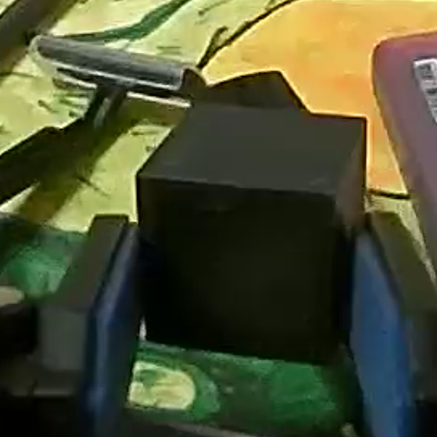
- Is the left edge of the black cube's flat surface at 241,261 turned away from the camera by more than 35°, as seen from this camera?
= nope
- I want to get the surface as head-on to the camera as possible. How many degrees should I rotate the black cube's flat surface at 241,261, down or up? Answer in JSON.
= {"turn": "up", "degrees": 24}
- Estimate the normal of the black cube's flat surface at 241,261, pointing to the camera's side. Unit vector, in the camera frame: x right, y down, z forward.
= (-0.22, 0.37, -0.90)
